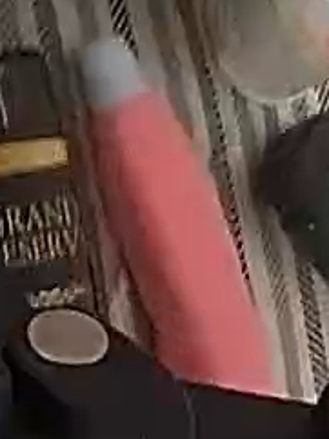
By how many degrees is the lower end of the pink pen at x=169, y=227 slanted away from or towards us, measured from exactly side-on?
Away by 2°
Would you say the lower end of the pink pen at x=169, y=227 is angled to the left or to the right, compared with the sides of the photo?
Right
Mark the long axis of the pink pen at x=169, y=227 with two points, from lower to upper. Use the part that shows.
x=232, y=415 and x=96, y=41
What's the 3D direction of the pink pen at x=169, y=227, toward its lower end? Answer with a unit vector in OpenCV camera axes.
x=0.39, y=0.92, z=0.03
